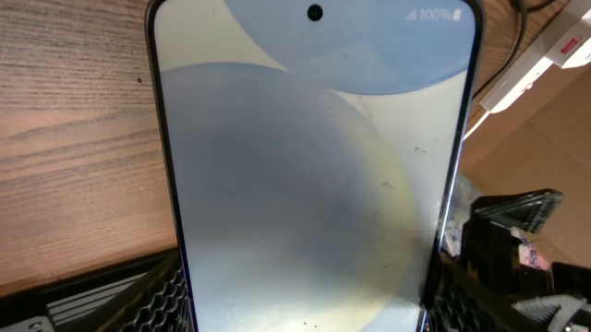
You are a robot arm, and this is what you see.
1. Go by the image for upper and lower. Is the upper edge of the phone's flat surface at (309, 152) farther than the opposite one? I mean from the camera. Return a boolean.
False
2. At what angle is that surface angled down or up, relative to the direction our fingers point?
Up by 5 degrees.
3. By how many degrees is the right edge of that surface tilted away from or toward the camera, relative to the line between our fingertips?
Toward the camera by 1 degree.
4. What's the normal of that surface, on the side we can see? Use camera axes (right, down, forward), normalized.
x=-0.02, y=0.36, z=-0.93
